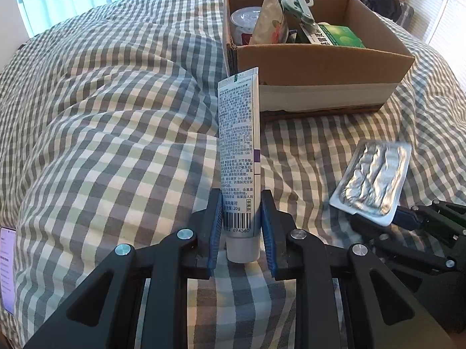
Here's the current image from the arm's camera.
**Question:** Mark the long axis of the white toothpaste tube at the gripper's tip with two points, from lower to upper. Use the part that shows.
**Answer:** x=241, y=263 and x=238, y=67

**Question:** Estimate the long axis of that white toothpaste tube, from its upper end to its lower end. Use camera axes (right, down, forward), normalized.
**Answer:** x=0.01, y=1.00, z=-0.03

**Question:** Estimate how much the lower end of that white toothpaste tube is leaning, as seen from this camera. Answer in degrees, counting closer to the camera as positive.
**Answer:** 5

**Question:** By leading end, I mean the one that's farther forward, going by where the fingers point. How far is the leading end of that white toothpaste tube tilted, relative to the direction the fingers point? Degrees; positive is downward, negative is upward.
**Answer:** -64

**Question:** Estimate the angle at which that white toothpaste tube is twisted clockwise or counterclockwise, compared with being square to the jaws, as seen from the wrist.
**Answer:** 1 degree CCW

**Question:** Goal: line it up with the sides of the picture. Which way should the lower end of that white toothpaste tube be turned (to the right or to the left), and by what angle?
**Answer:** Turn it 1 degree left

